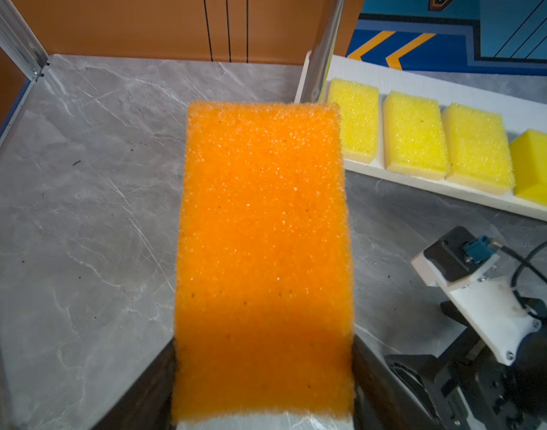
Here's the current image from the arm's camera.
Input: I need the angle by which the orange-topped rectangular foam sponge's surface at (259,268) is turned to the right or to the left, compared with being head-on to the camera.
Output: To the right by 1 degree
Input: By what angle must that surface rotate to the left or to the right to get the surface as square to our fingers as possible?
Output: Turn it to the left by 2 degrees
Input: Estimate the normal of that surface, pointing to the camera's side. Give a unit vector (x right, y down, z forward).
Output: (0.07, -0.23, -0.97)
